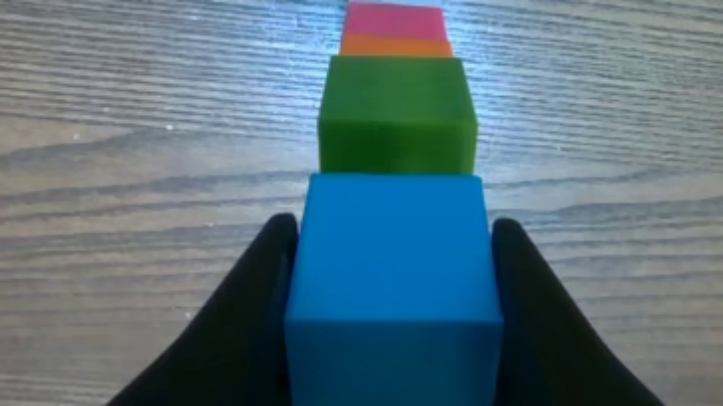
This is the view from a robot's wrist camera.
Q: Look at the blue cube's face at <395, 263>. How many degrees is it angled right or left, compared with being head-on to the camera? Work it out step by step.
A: Normal (right, down, forward): [-0.01, -0.70, -0.72]
Result: 2 degrees right
